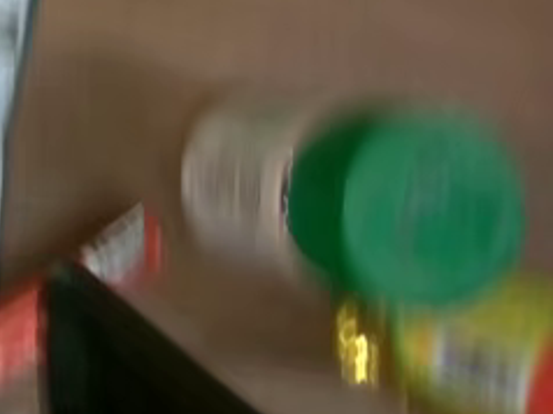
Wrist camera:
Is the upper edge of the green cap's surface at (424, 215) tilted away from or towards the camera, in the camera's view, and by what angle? Towards the camera by 10°
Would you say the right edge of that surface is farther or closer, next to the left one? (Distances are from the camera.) Farther
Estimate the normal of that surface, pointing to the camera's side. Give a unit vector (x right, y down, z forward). [0.59, 0.14, -0.80]
